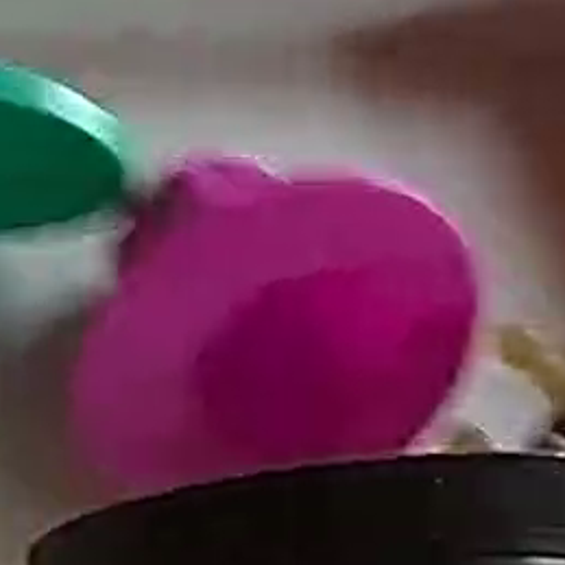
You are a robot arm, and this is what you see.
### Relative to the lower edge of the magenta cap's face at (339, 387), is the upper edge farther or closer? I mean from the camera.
closer

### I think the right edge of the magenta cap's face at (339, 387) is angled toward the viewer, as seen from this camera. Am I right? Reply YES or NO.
NO

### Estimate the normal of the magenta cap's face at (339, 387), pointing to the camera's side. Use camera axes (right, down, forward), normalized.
[0.36, 0.48, -0.80]

